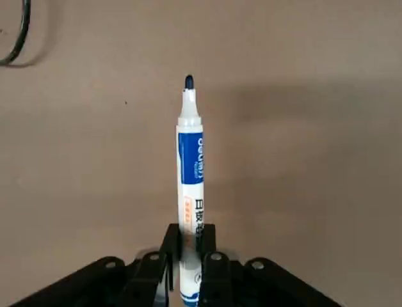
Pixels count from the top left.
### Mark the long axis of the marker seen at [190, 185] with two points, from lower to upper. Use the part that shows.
[192, 306] and [188, 75]

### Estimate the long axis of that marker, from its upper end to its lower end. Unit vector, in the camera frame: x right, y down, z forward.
(0.01, 0.99, 0.14)

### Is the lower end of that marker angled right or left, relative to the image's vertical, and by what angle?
1 degree right

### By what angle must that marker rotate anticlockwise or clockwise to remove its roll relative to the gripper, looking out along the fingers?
0 degrees

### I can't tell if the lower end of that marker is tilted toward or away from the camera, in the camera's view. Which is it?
away from the camera

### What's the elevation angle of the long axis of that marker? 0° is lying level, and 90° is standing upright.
4 degrees

